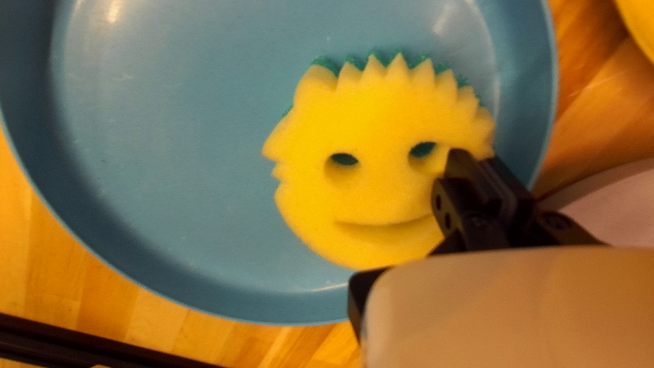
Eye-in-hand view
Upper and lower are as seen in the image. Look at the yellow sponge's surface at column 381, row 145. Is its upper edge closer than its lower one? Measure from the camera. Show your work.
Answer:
Normal (right, down, forward): [-0.06, 0.47, -0.88]
Result: yes
